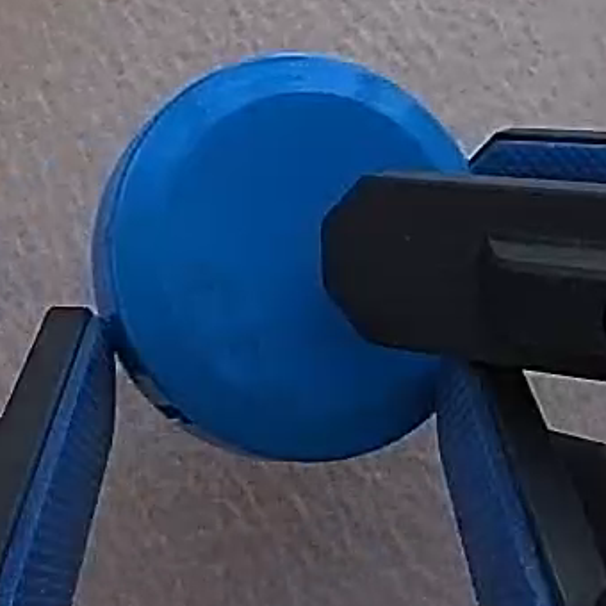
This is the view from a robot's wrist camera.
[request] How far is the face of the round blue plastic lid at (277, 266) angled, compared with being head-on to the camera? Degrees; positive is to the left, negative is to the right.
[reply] -13
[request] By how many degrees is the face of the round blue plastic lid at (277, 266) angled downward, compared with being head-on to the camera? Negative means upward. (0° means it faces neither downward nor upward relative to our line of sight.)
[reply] -8
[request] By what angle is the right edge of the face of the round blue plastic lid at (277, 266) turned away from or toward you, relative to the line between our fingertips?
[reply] 12 deg away from me
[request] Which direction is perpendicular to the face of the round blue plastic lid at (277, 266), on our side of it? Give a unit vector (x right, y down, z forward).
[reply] (0.24, -0.11, -0.96)
